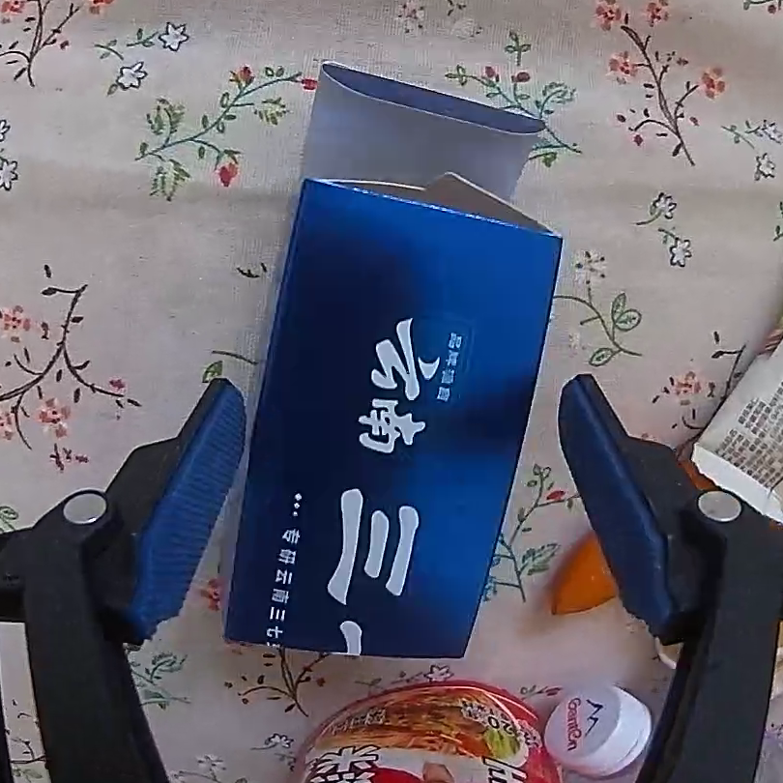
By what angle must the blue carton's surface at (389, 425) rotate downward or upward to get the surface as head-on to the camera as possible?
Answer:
turn it up by 16 deg
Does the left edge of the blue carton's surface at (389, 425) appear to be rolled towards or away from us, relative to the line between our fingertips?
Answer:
towards
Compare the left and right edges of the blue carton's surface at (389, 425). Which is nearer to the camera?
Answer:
left
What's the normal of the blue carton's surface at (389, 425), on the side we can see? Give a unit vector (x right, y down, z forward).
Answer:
(0.15, 0.22, -0.96)
